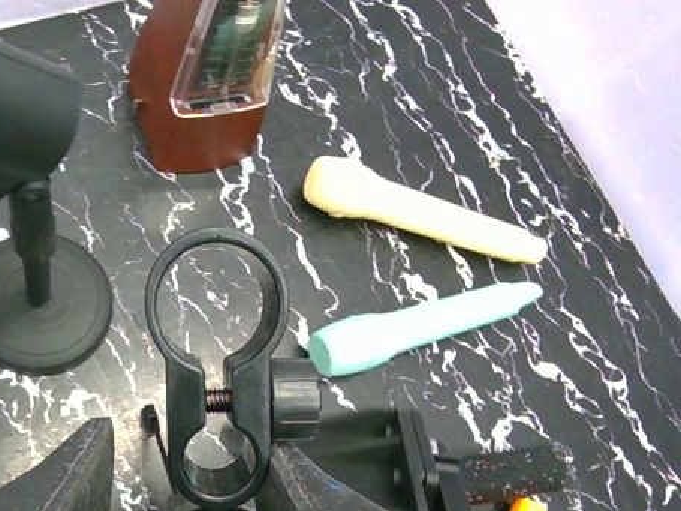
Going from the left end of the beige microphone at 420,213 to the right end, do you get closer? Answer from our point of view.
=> No
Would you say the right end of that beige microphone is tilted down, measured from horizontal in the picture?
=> Yes
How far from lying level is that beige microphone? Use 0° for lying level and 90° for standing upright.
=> 6°
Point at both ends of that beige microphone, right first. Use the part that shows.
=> 545,256 and 307,175
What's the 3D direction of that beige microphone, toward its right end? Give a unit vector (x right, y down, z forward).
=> [0.85, 0.27, 0.45]
